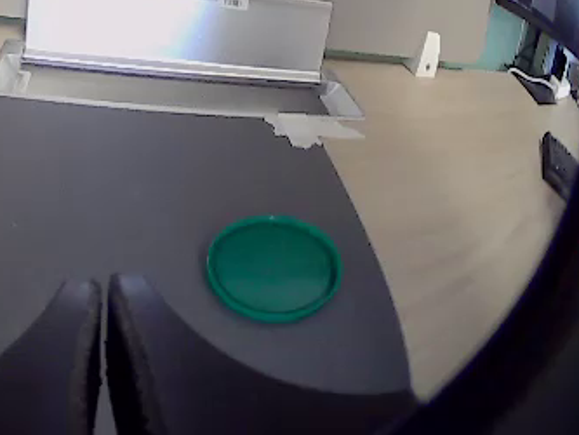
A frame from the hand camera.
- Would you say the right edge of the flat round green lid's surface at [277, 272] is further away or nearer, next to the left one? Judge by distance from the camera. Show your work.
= Normal (right, down, forward): [0.30, -0.69, -0.65]
Result: further away
